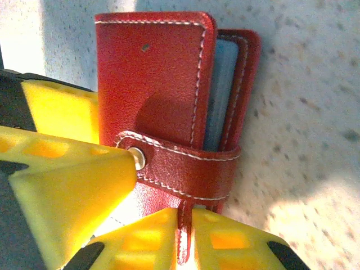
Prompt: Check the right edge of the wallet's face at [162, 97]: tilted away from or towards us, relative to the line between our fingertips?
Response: towards

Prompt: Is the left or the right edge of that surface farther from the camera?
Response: left

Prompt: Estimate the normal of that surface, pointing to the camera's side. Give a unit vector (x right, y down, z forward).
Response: x=-0.56, y=0.18, z=-0.81

